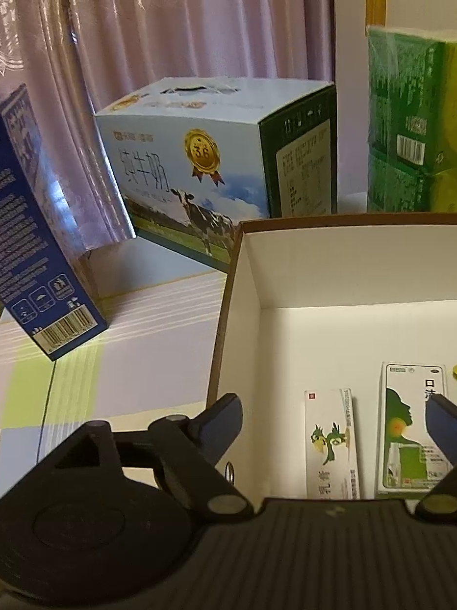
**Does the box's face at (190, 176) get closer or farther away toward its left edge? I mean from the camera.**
farther away

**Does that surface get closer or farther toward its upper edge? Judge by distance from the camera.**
closer

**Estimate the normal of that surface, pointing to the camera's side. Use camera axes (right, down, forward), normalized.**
x=-0.61, y=0.67, z=-0.42

